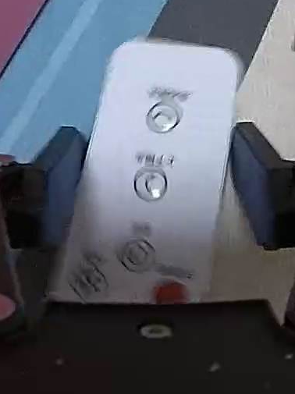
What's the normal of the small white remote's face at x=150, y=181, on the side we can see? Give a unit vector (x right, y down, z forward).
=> x=-0.12, y=-0.12, z=-0.99
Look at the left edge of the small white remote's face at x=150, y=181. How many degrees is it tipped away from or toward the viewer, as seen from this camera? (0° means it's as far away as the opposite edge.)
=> 7° away from the viewer
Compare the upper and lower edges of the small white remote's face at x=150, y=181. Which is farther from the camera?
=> the upper edge
